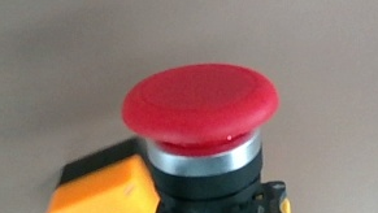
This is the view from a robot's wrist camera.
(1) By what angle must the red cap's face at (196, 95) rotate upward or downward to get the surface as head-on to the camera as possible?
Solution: Turn it downward by 63 degrees
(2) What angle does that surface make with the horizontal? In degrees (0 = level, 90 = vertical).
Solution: 89 degrees
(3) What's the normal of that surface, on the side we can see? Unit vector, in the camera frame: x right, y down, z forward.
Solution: x=-0.07, y=-0.88, z=-0.48
